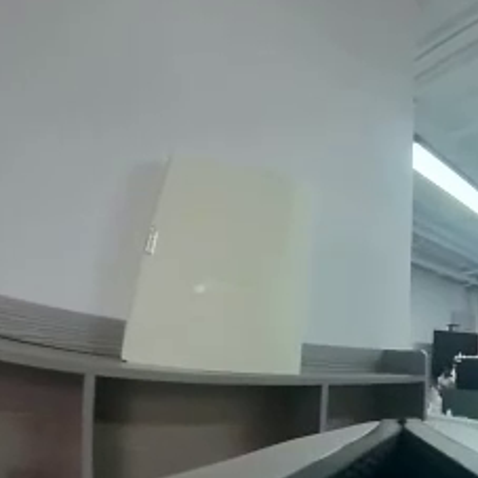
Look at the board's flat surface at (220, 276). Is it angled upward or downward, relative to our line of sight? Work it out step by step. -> Normal (right, down, forward): x=0.21, y=-0.26, z=-0.94
Result: Up
